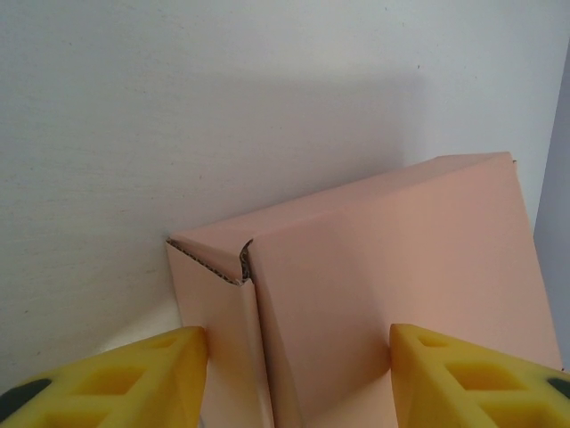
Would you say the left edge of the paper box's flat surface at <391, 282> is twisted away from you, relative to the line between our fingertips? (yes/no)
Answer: no
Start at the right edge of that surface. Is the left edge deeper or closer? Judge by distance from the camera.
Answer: closer
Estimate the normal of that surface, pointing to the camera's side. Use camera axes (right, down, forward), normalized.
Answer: x=0.57, y=-0.08, z=-0.82
